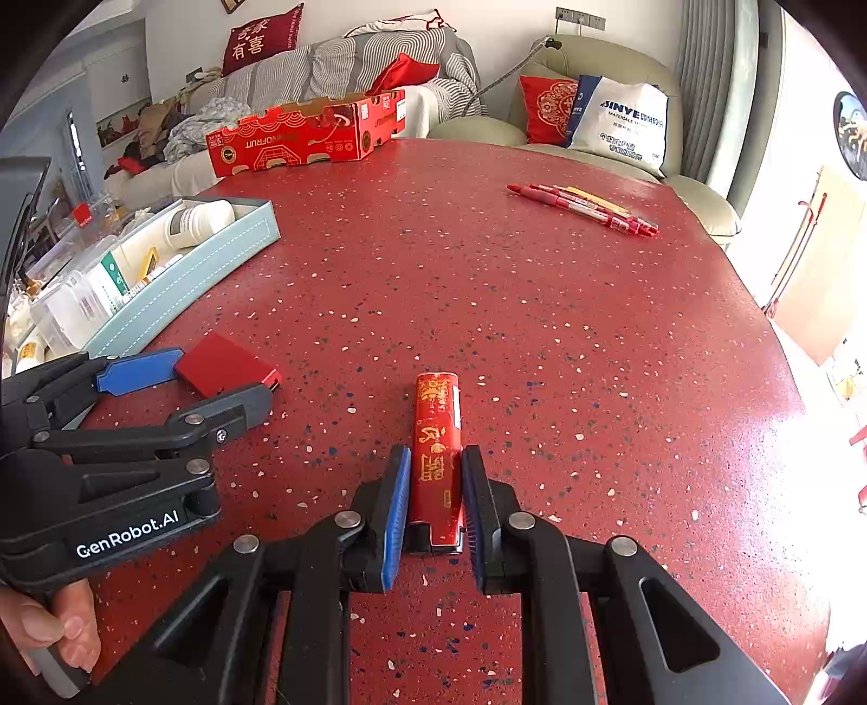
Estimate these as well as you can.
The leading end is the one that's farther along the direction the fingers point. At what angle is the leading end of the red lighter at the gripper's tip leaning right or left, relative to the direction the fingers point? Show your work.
Ends: upper (439, 372); lower (433, 554)
Axis, lower to upper (right, down, forward): (0.03, -0.71, 0.70)
Fingers: (0.01, -0.20, 0.98)
Result: 2° right.
